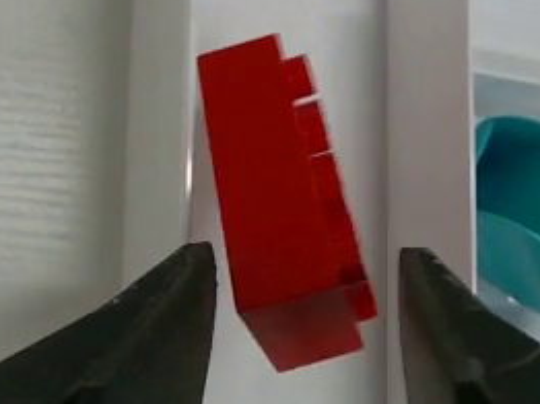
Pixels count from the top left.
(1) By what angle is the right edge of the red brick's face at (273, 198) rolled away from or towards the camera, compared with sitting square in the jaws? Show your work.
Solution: Normal (right, down, forward): [-0.34, -0.43, -0.83]
Line between the fingertips: [0.99, -0.01, -0.10]
Result: 15 deg towards.
